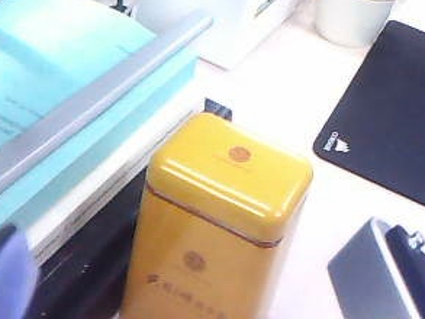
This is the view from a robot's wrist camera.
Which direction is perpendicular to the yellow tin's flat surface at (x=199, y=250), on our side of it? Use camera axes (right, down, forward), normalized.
[-0.45, 0.53, -0.71]

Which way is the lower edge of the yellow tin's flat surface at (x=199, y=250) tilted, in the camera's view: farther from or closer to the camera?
farther

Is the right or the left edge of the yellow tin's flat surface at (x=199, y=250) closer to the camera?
the right edge

